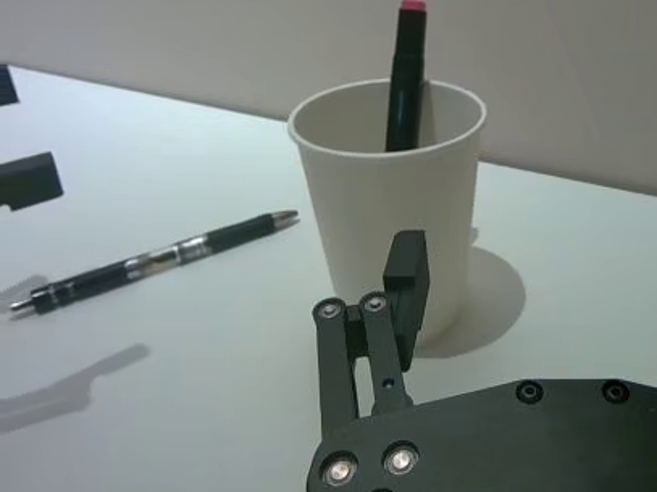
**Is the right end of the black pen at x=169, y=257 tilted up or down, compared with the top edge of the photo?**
up

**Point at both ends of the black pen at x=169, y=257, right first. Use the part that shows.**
x=297, y=214 and x=10, y=311

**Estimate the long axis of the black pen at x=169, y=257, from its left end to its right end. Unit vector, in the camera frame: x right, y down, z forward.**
[0.91, -0.33, 0.27]

